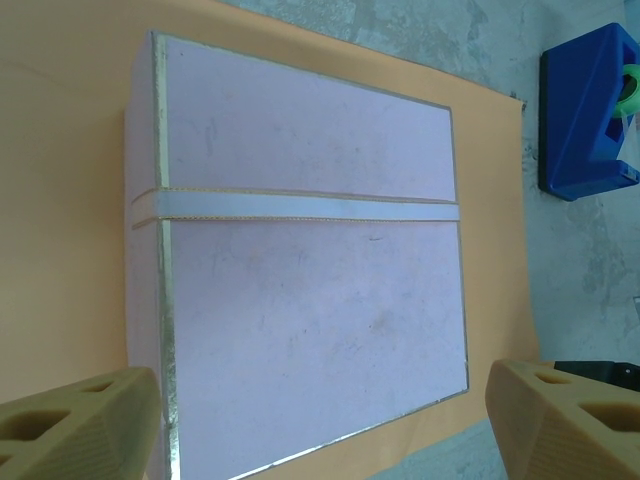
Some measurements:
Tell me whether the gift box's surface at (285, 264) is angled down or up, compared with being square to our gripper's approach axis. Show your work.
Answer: Normal (right, down, forward): x=0.56, y=-0.05, z=-0.82
Fingers: x=0.00, y=-0.44, z=0.90
Result: up
